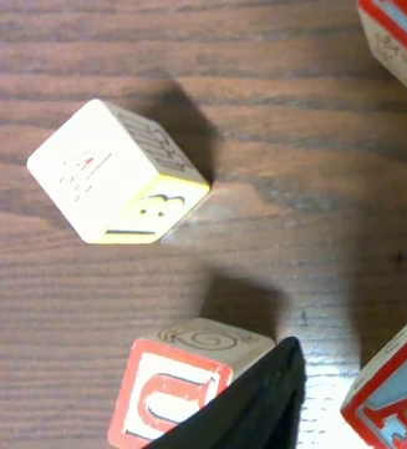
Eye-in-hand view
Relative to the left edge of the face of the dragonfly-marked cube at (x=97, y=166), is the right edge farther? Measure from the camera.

No

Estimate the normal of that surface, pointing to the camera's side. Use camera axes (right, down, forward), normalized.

[-0.51, -0.05, -0.86]

